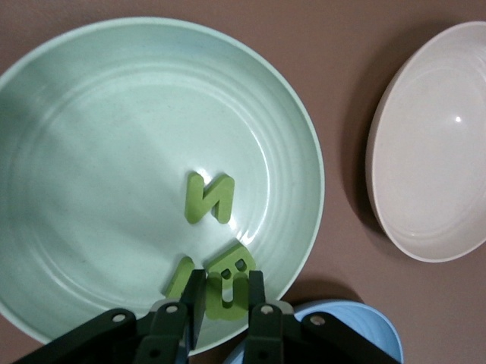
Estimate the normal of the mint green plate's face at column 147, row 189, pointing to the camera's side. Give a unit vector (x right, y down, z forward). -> [0.35, 0.19, -0.92]
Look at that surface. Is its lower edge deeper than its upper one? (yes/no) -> yes
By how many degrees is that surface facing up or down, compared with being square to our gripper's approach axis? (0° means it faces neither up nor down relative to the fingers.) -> down by 8°
